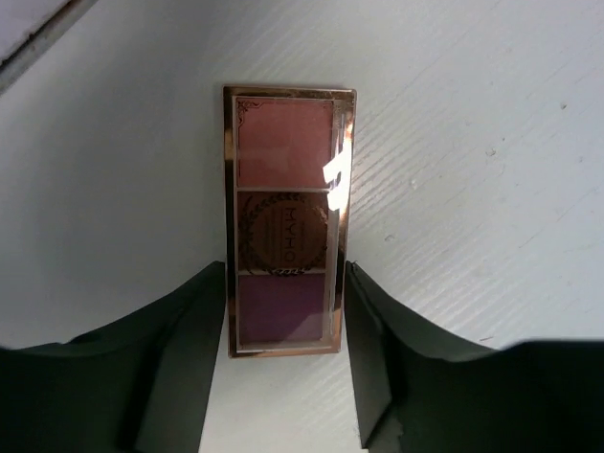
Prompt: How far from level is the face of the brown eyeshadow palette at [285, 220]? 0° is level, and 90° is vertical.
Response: 1 deg.

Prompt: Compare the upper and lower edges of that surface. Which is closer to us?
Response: The upper edge.

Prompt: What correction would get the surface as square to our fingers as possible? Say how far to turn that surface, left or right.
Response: Turn it left by 10 deg.

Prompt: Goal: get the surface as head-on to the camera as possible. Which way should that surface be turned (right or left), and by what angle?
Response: Turn it left by 6 deg.

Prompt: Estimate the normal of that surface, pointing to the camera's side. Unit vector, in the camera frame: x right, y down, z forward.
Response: x=0.14, y=0.25, z=-0.96

